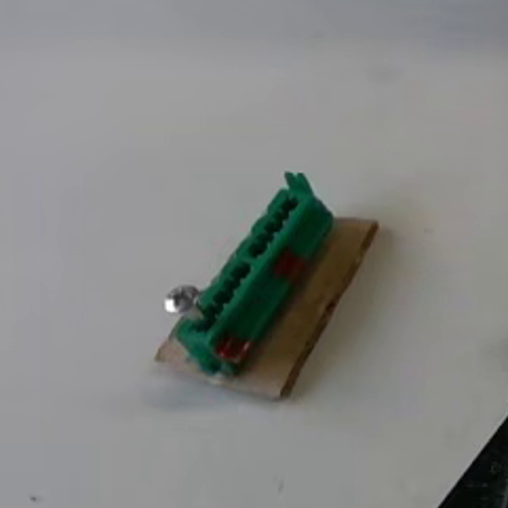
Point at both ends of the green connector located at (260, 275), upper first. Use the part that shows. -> (321, 187) and (196, 367)
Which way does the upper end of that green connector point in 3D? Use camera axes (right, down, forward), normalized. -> (0.49, -0.75, 0.44)
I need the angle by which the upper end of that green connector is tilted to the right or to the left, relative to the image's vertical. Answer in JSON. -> {"direction": "right", "degrees": 35}
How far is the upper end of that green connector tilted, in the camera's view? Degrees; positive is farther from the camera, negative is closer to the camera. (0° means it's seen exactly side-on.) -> 25
